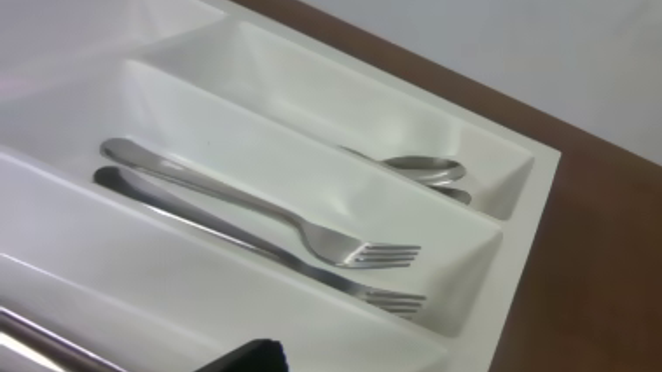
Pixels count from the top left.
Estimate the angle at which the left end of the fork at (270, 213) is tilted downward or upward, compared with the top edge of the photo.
24 deg up
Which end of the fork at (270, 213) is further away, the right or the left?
left
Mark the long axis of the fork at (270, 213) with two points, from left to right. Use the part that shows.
(105, 139) and (407, 275)
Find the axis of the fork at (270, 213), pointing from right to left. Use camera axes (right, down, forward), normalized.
x=-0.86, y=-0.42, z=0.30
